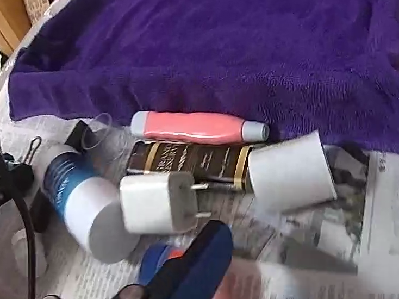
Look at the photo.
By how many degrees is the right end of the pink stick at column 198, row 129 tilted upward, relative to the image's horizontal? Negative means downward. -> -4
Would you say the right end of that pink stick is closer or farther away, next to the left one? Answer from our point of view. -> closer
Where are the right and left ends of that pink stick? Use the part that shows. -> column 268, row 134 and column 130, row 124
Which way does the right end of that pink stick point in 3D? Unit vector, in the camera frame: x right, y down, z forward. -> [0.85, 0.08, -0.53]
